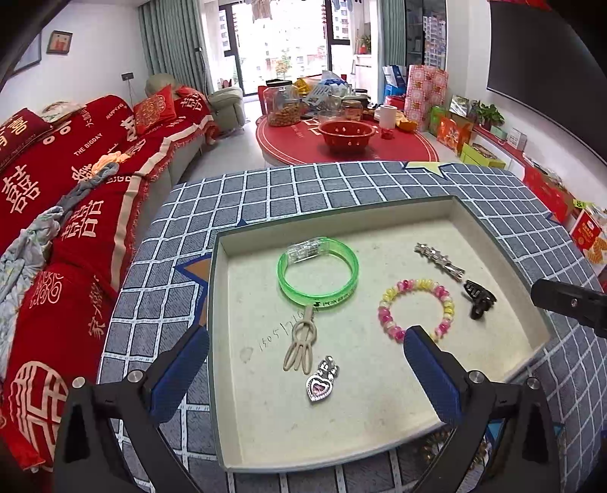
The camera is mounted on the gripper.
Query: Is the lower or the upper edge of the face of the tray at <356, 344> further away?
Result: the upper edge
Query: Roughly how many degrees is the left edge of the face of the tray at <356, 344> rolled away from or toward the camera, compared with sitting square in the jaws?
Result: away from the camera by 5°
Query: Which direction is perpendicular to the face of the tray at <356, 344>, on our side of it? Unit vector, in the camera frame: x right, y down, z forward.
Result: [-0.08, -0.69, -0.72]
